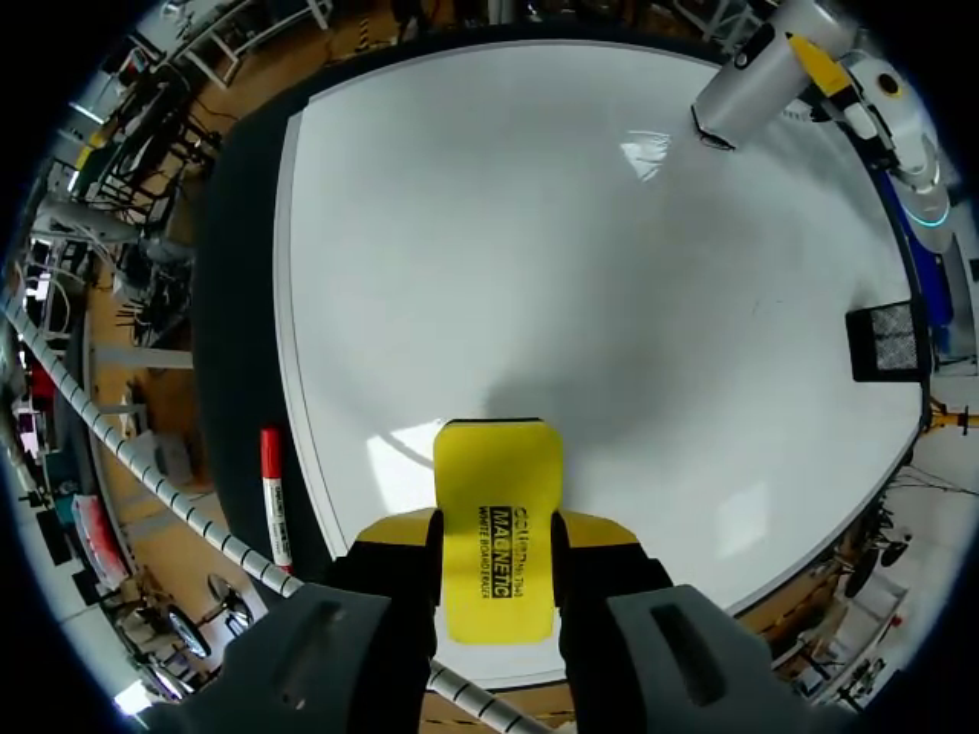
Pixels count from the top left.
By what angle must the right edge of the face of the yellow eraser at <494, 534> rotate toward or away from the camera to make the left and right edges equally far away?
turn it toward the camera by 2°
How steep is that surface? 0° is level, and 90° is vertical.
6°
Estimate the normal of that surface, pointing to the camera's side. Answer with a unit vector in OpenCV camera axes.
[0.01, -0.11, -0.99]
